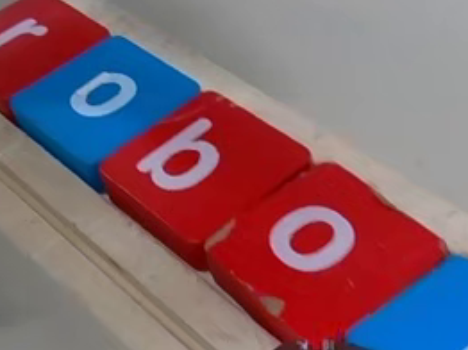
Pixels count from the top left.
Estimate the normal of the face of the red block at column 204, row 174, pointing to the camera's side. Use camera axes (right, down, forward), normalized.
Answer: (-0.10, -0.69, -0.72)
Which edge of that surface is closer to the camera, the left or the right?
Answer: The right edge.
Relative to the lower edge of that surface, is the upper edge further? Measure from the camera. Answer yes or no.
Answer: Yes.
